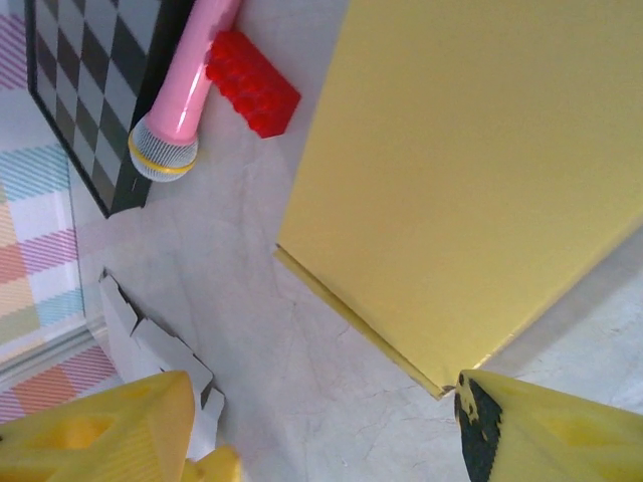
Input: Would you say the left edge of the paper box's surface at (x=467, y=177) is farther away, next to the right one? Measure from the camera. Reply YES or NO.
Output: YES
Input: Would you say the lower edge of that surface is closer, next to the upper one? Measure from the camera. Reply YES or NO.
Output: NO
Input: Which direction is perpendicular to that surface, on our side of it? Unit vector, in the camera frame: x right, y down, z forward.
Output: [-0.64, 0.35, -0.69]
